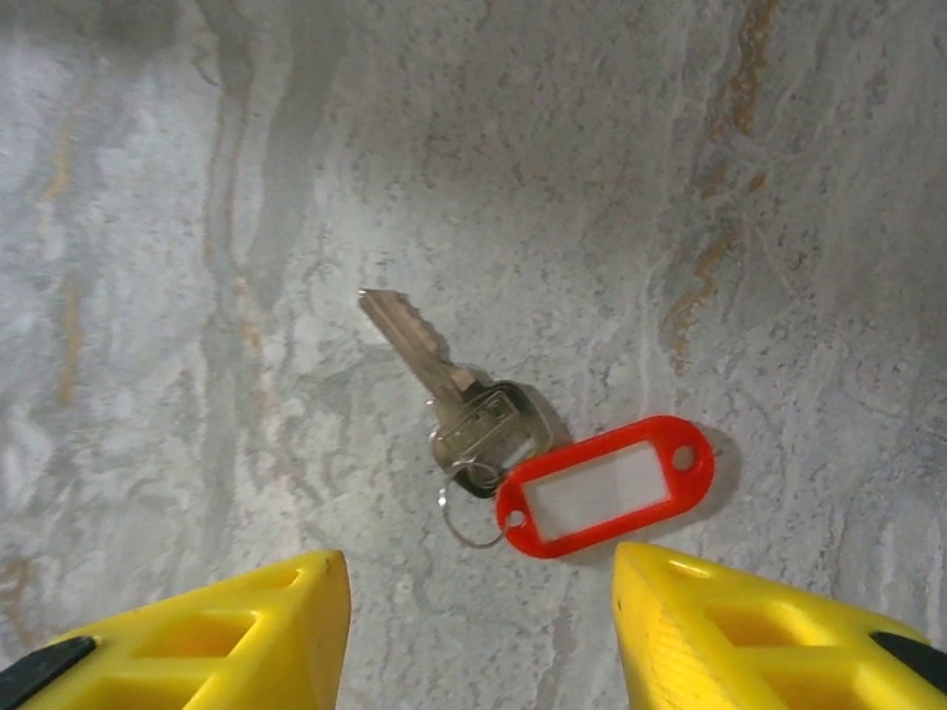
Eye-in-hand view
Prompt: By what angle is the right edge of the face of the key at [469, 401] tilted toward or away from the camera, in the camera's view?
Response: Toward the camera by 3 degrees

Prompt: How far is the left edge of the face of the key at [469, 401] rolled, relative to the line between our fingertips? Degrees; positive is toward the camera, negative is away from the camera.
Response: -2

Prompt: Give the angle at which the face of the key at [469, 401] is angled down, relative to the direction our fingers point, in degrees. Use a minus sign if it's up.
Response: -25

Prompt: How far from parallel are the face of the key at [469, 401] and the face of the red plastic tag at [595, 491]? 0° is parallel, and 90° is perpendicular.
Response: 4 degrees

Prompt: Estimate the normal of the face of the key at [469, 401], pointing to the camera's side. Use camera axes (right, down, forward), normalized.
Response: x=-0.04, y=0.00, z=-1.00

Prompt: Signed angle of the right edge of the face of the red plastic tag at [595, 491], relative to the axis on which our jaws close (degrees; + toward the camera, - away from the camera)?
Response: -2

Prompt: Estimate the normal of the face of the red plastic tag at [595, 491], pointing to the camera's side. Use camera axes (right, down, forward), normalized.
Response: x=0.02, y=0.03, z=-1.00

